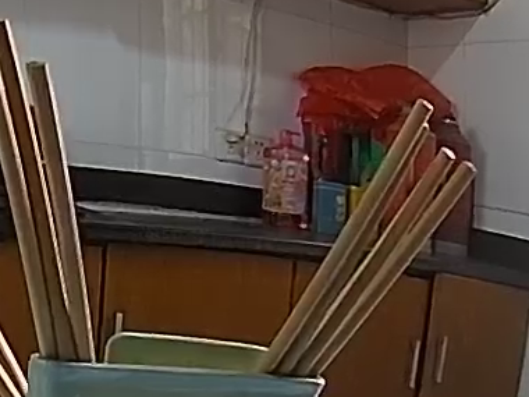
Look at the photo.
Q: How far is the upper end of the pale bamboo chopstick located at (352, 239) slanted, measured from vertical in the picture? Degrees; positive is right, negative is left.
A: 30
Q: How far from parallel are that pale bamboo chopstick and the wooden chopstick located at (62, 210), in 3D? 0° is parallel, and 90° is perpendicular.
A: 34 degrees.
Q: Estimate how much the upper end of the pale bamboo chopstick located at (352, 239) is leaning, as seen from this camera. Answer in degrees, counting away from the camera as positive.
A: -4
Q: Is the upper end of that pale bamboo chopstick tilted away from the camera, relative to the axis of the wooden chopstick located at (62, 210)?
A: Yes.
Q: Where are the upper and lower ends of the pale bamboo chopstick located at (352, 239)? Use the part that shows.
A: (426, 101) and (270, 376)
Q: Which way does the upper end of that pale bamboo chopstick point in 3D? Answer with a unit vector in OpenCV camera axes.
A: x=0.50, y=-0.86, z=-0.08
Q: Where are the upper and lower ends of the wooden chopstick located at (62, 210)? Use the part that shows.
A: (32, 60) and (85, 362)
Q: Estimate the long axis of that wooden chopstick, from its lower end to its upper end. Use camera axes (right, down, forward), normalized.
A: x=-0.05, y=-0.97, z=-0.23
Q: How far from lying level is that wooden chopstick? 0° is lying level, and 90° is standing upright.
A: 73 degrees.
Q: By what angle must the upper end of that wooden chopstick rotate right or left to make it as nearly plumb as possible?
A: Turn it right by 13 degrees.
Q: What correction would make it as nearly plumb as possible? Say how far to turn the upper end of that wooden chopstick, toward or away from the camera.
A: Turn it away from the camera by 11 degrees.
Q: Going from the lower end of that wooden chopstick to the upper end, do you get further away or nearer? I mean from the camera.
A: Nearer.
